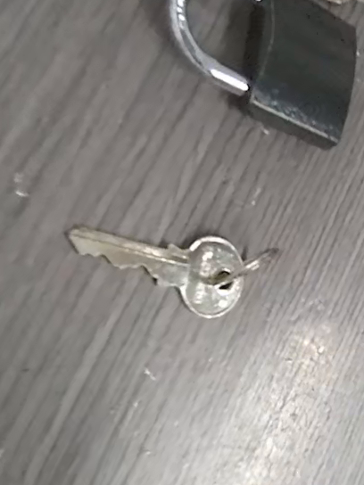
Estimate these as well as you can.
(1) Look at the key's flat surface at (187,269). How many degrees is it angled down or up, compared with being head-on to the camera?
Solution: Up by 1 degree.
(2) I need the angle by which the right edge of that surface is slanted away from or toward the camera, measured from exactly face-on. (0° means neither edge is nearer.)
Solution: Away by 21 degrees.
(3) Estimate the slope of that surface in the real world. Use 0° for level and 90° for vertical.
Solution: 2 degrees.
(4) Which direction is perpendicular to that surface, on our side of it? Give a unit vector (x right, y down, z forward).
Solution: x=0.35, y=-0.05, z=-0.94
